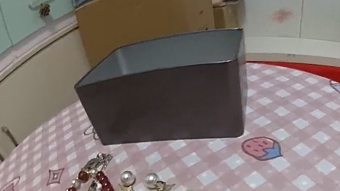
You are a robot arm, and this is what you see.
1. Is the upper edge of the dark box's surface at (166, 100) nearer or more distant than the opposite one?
nearer
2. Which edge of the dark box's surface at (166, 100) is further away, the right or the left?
left
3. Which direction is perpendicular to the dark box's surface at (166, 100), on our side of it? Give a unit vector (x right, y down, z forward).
x=-0.26, y=0.51, z=-0.82
